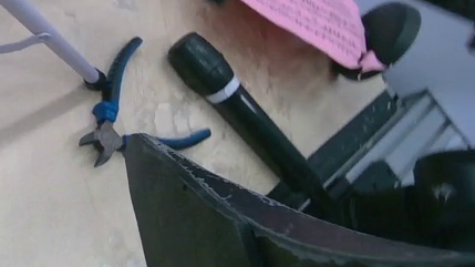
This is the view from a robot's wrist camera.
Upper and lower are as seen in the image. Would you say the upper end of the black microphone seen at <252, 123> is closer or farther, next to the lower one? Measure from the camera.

closer

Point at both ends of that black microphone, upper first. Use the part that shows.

<178, 40> and <339, 222>

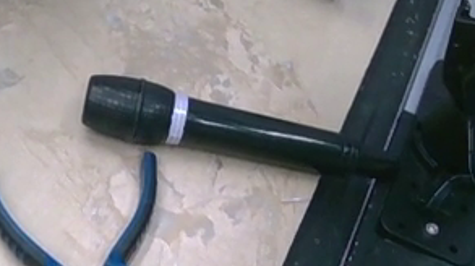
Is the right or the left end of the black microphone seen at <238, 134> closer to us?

left

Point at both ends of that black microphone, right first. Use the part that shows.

<395, 171> and <85, 98>

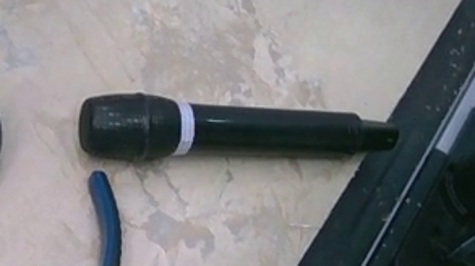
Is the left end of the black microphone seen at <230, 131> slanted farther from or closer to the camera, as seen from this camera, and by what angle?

30 deg closer

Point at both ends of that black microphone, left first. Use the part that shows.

<79, 126> and <398, 137>

